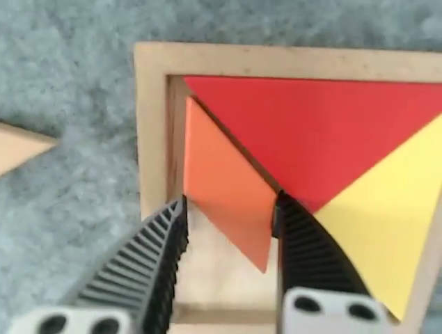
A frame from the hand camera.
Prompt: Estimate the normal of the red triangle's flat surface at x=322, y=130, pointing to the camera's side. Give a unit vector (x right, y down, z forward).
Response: (0.04, 0.37, -0.93)

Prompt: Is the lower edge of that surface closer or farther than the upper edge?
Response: Farther.

